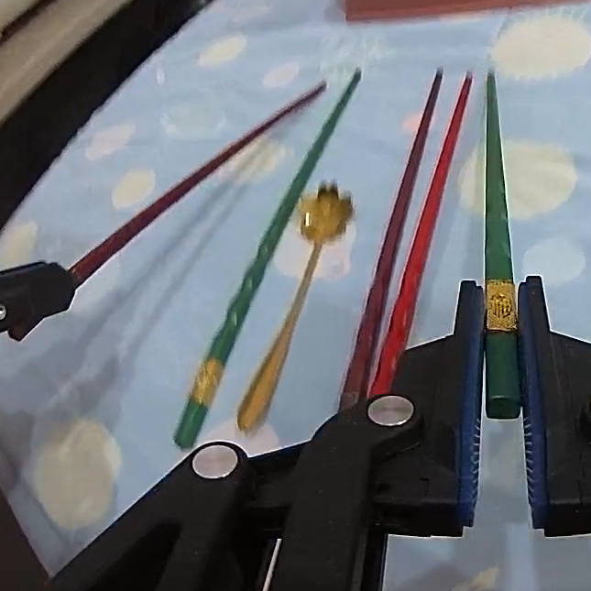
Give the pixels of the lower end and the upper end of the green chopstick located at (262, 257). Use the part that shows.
(180, 448) and (360, 71)
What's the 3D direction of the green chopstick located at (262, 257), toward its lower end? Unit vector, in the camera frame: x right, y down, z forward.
[-0.35, 0.81, -0.46]
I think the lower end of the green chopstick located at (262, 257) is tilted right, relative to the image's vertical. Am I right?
No
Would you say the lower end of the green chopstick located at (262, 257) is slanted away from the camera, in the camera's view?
No
